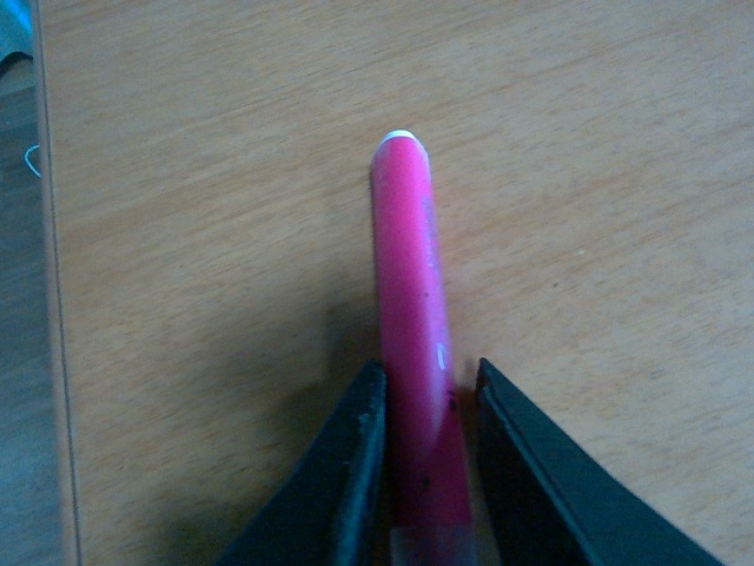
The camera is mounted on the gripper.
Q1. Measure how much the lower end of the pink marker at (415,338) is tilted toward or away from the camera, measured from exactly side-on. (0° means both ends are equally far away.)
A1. 26° toward the camera.

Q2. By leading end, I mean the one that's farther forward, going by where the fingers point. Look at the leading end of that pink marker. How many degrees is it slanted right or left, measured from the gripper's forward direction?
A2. 4° left.

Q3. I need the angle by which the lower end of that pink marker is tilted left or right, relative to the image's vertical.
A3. 5° right.

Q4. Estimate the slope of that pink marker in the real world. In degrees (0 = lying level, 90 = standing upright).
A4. 0°.

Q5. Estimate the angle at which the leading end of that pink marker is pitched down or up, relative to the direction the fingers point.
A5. 33° up.

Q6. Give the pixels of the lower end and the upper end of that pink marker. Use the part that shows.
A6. (434,565) and (397,131)

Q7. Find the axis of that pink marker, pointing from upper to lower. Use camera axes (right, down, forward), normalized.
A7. (0.04, 0.88, -0.47)

